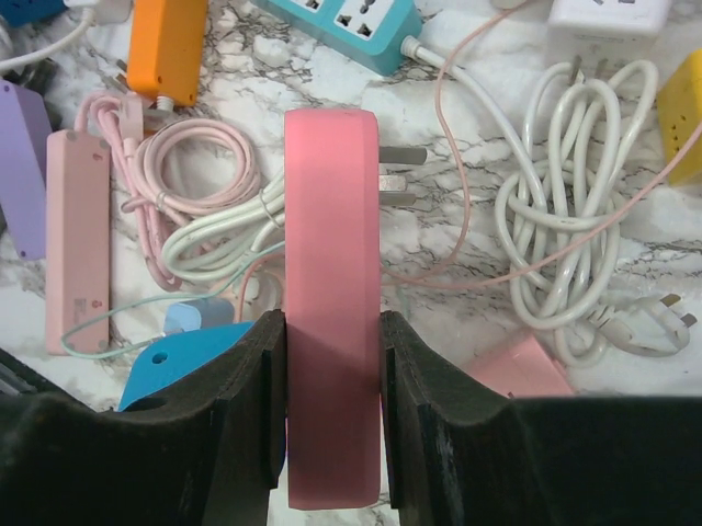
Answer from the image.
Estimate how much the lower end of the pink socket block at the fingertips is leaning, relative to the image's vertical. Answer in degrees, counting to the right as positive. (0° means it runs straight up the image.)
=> 2
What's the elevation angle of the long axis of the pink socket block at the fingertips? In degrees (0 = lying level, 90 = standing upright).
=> 0 deg
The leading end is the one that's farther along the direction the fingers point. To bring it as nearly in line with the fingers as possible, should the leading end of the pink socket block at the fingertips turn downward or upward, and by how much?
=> turn it down by 38 deg
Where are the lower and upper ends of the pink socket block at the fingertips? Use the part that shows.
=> 338,507 and 326,109
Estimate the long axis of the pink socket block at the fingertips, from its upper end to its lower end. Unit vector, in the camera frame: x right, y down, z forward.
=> x=0.03, y=1.00, z=-0.05
